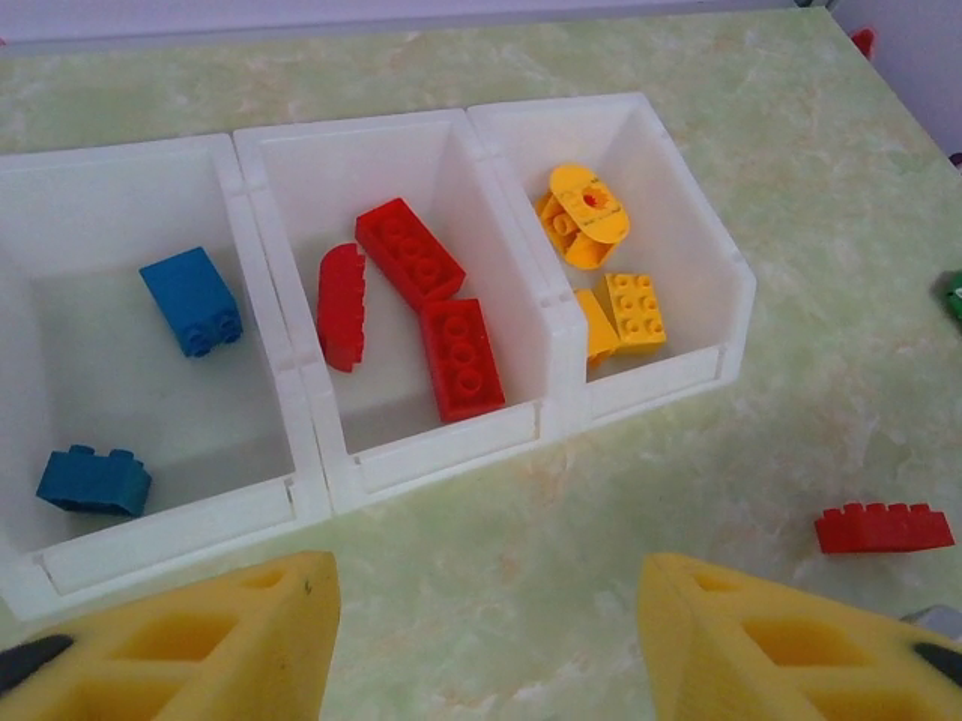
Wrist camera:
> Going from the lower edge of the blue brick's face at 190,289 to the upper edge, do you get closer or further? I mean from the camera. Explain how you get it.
Normal (right, down, forward): [0.23, -0.38, -0.90]
Result: Further.
